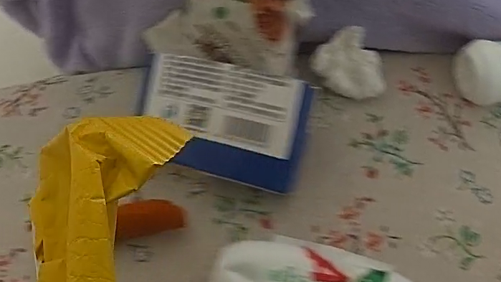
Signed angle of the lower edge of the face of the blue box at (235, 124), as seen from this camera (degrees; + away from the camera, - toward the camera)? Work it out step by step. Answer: Normal (right, down, forward): x=-0.18, y=-0.05, z=-0.98
Result: -5
